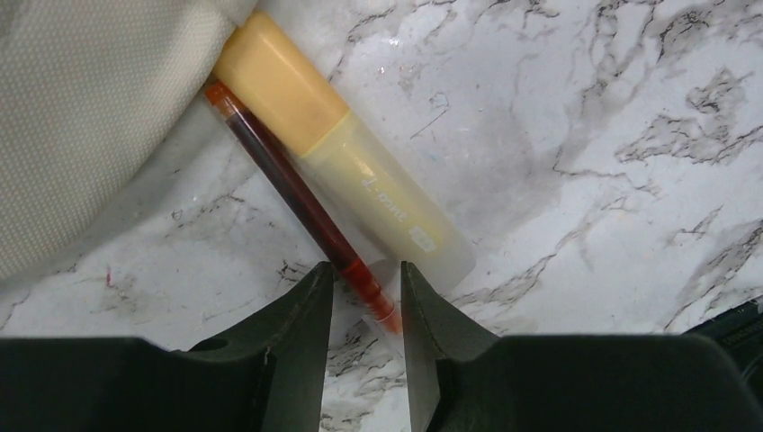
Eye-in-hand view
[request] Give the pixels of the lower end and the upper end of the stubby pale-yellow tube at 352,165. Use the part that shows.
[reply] 459,281 and 231,34
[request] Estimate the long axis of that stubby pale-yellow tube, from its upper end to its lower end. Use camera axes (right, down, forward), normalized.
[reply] x=0.64, y=0.67, z=0.39
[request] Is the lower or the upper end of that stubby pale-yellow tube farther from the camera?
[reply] the lower end
